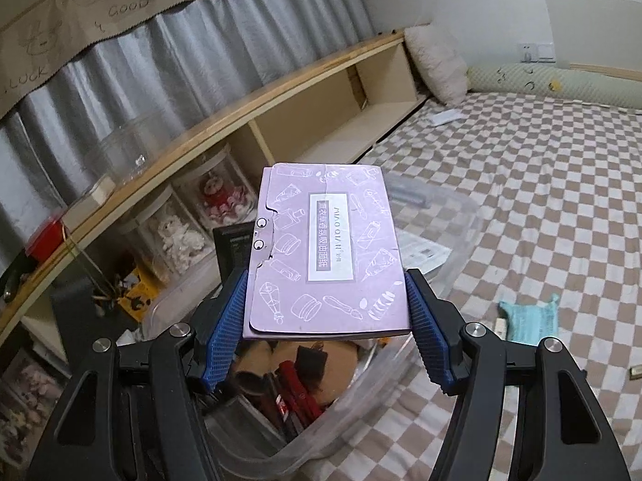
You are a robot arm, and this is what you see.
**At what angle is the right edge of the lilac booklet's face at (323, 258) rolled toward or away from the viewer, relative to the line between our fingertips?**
1 degree toward the viewer

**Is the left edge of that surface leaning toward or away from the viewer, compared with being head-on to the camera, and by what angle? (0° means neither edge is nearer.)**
2 degrees away from the viewer

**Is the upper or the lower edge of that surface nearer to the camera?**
The lower edge

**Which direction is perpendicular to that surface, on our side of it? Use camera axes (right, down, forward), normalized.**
x=-0.03, y=-0.52, z=-0.85

